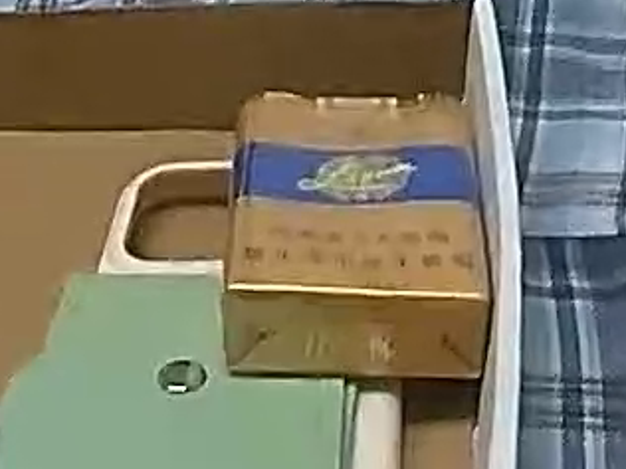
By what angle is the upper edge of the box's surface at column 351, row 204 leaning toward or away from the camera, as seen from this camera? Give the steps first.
Normal (right, down, forward): (-0.05, -0.84, -0.54)
Result: Away by 58 degrees
